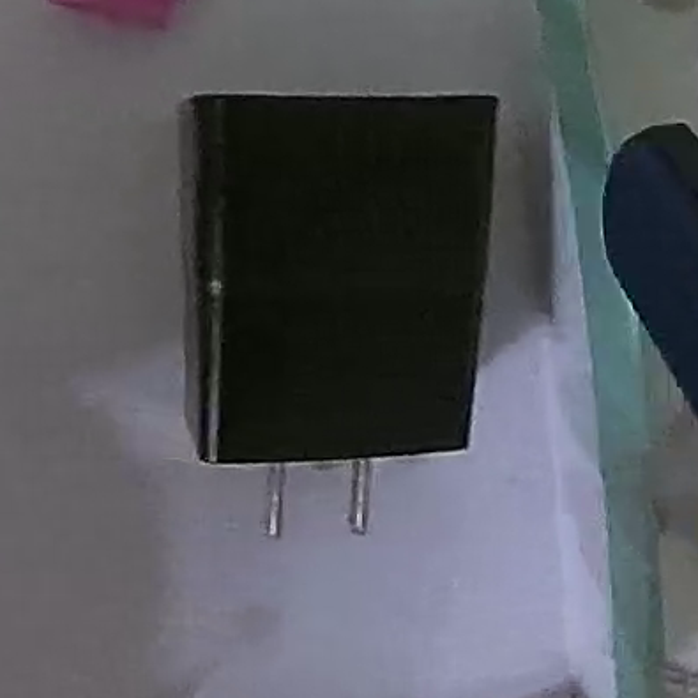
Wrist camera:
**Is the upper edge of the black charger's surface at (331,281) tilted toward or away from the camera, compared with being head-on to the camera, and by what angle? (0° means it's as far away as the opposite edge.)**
toward the camera by 11°

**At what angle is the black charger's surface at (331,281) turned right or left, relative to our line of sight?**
right by 13°

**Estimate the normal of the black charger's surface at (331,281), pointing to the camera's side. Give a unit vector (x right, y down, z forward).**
[0.24, 0.24, -0.94]

